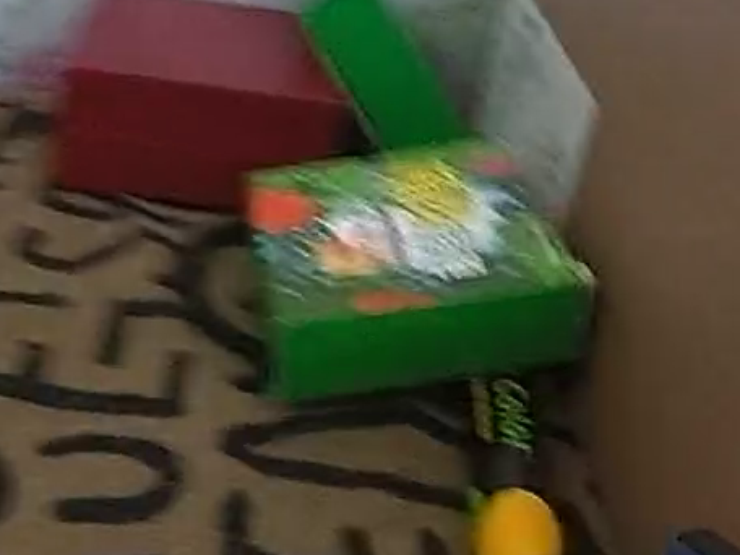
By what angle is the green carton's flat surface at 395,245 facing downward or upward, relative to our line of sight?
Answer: upward by 56°
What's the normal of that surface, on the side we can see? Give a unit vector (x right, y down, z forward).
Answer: (-0.05, -0.81, -0.58)
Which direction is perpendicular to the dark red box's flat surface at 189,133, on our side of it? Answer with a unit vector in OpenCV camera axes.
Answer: (0.08, 0.44, -0.89)
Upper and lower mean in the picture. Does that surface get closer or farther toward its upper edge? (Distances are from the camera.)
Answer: closer
